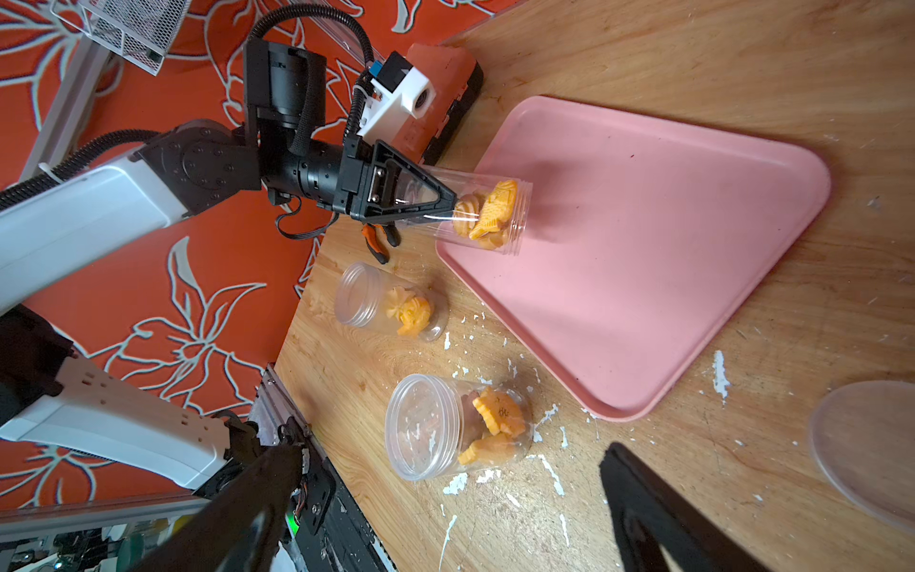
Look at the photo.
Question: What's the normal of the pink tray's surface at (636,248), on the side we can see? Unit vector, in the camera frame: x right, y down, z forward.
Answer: [-0.64, -0.28, -0.71]

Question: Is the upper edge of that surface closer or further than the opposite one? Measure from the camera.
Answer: further

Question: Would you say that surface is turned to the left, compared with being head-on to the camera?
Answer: yes

